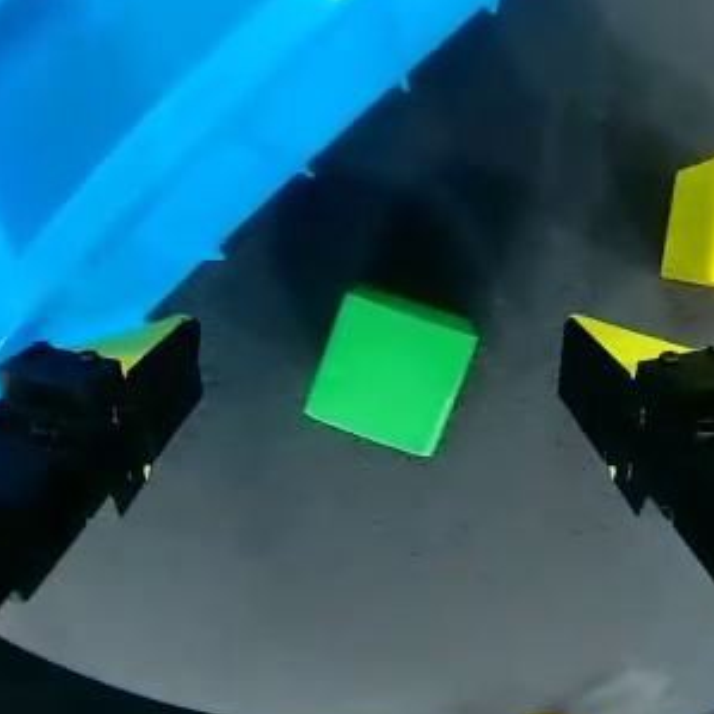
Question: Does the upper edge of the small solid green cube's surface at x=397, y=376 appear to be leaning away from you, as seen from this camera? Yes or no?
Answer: No.

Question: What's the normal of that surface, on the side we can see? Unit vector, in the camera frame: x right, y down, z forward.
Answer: (-0.16, 0.23, -0.96)

